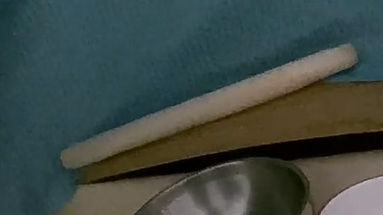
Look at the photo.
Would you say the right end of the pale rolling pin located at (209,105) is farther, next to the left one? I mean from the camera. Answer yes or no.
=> No.
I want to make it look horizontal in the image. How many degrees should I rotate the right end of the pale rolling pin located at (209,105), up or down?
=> Turn it down by 20°.
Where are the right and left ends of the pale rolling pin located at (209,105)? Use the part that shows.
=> (359,60) and (64,167)
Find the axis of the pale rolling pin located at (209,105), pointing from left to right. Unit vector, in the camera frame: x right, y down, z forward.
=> [0.87, -0.35, -0.34]
